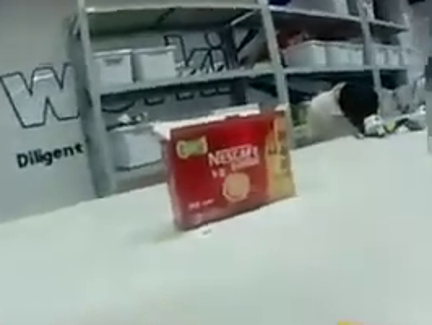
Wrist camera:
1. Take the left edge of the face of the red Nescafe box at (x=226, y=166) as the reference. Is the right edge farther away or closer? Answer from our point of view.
Farther away
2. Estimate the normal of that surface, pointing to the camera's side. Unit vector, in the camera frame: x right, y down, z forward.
(0.48, 0.04, -0.88)
